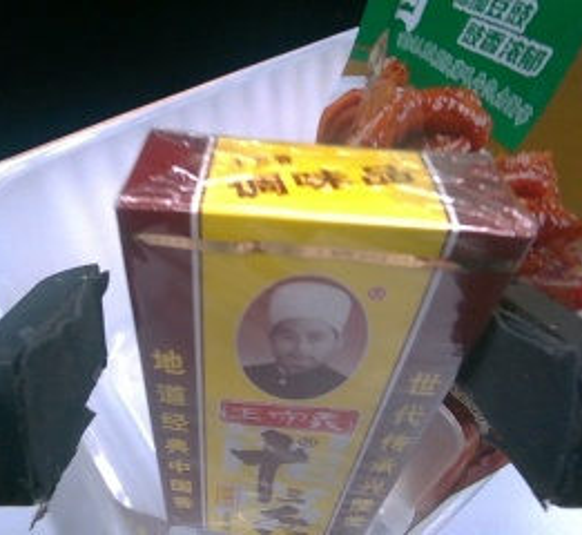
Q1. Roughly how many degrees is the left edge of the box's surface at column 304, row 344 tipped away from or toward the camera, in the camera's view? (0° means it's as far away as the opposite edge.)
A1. toward the camera by 3°

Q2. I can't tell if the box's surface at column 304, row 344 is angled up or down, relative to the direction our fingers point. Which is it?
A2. down

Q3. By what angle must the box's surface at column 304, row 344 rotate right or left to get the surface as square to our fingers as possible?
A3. turn it right by 4°

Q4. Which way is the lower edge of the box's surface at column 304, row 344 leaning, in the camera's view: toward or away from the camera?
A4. away from the camera

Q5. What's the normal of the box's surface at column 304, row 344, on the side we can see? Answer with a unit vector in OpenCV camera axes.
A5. [0.02, 0.67, -0.75]

